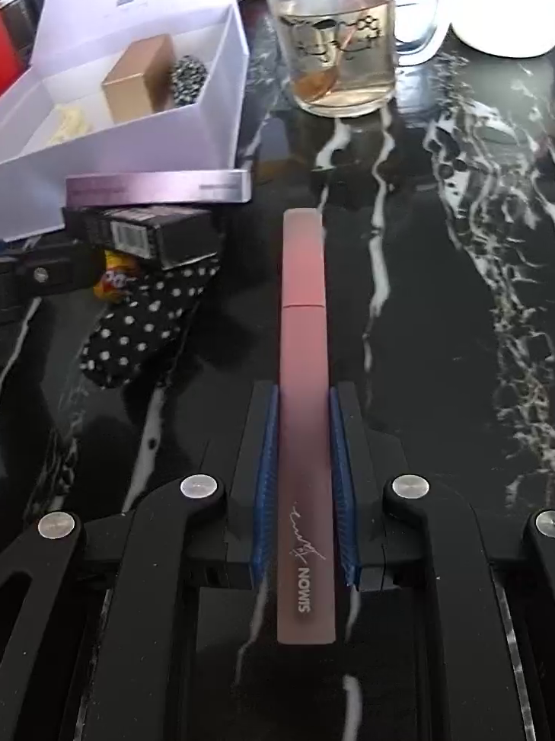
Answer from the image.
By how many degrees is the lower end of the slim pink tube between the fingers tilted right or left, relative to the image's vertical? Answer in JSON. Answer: {"direction": "right", "degrees": 1}
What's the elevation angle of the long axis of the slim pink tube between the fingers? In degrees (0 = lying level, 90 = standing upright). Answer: 6°.
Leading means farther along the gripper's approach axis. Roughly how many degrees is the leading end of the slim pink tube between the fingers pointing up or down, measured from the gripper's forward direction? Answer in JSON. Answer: {"direction": "up", "degrees": 38}
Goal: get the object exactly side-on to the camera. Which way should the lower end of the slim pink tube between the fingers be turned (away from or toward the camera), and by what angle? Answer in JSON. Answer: {"turn": "away", "degrees": 22}
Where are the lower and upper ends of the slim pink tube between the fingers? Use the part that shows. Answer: (x=306, y=644) and (x=302, y=209)
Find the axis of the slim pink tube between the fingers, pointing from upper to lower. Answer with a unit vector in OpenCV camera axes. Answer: (-0.02, 0.91, -0.42)
